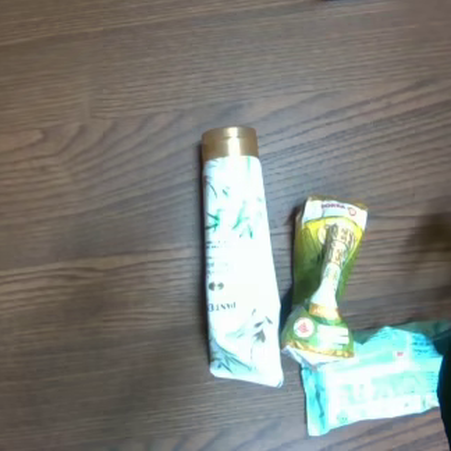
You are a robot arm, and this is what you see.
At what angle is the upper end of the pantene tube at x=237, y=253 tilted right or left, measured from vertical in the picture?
Left by 5 deg.
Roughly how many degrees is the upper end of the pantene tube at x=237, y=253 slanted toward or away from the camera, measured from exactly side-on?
Away from the camera by 1 deg.
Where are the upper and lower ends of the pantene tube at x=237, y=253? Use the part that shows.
x=225, y=127 and x=249, y=388
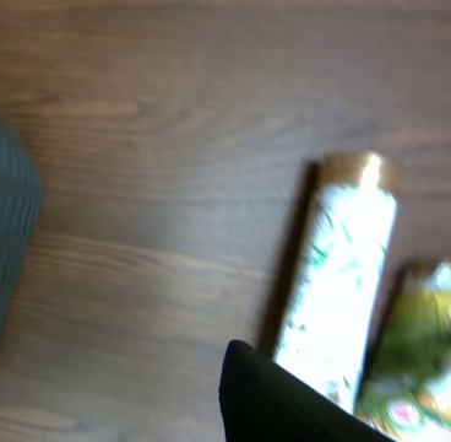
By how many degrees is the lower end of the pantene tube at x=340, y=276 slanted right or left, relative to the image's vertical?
Left by 13 deg.
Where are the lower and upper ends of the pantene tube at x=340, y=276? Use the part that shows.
x=311, y=398 and x=369, y=152
